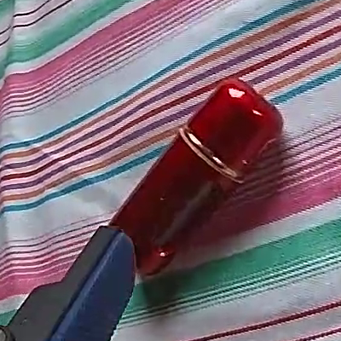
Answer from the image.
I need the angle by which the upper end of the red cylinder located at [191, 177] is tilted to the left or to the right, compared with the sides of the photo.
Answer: 39° right
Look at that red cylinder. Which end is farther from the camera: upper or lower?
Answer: Lower
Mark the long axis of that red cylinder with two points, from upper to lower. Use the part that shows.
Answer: [259, 93] and [123, 261]
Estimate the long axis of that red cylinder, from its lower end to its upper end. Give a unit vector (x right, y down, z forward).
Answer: x=0.60, y=-0.75, z=-0.27
